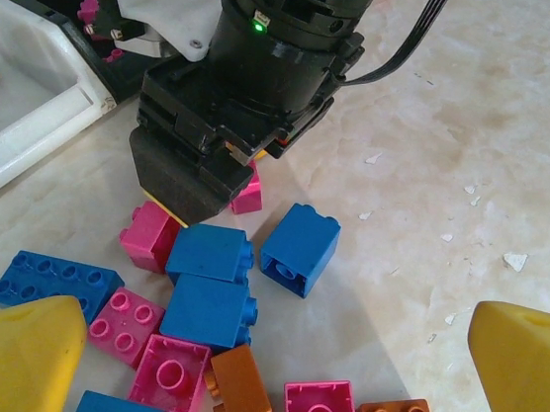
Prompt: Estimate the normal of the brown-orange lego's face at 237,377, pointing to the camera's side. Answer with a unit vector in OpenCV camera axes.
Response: x=-0.03, y=-0.55, z=-0.83

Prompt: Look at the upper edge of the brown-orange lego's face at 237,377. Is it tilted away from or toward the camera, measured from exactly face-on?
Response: Away from the camera

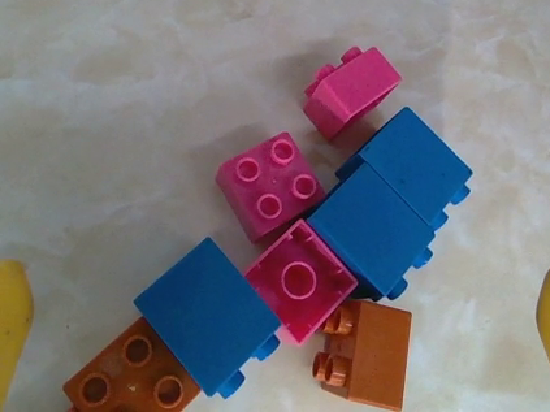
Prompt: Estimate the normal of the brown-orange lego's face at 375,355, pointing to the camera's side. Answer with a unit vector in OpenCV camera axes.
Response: x=0.18, y=-0.20, z=-0.96

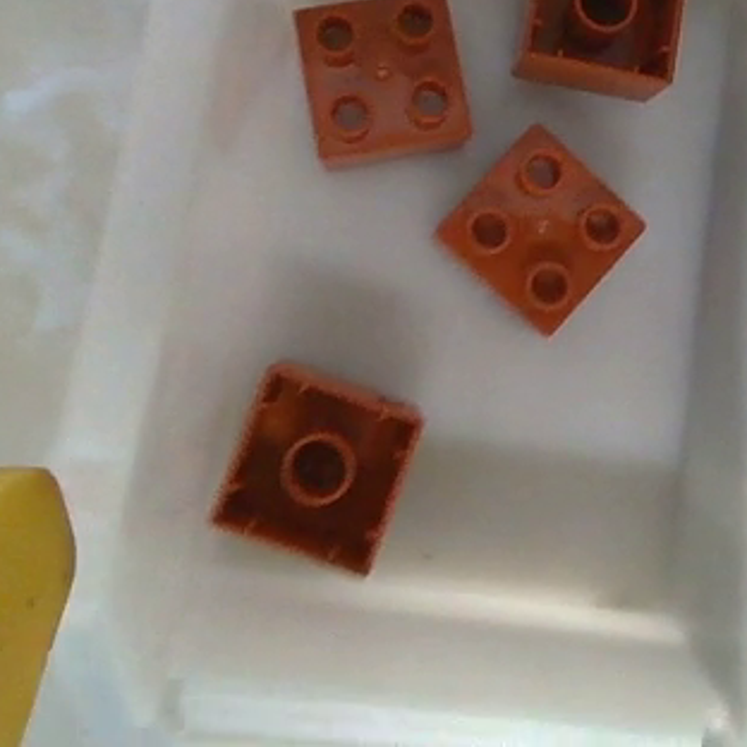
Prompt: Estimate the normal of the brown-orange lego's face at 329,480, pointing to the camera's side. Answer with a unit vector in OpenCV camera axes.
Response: x=0.05, y=0.09, z=-0.99

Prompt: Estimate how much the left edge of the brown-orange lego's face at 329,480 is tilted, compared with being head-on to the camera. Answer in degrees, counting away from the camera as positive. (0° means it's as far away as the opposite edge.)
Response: 0

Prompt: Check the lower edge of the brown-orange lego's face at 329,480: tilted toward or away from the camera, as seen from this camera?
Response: Away from the camera

